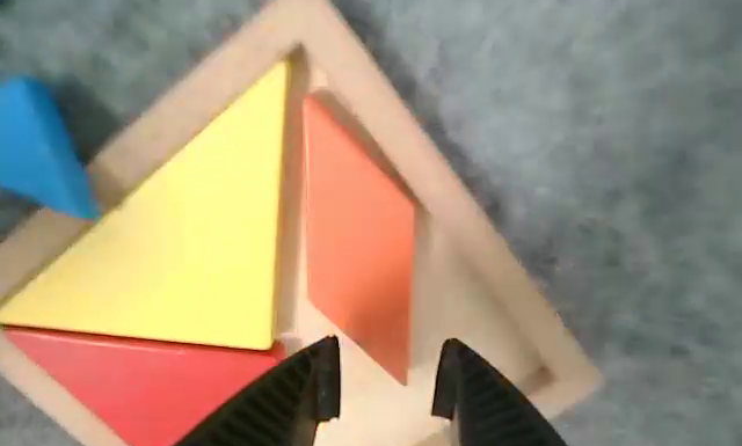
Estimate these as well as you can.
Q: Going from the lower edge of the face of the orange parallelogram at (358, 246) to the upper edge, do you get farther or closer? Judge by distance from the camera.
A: Closer
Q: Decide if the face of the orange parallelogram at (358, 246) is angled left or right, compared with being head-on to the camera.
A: Left
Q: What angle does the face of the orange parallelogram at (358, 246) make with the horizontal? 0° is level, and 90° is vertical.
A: 9 deg
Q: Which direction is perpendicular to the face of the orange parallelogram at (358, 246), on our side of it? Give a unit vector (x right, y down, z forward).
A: [-0.16, 0.26, -0.95]
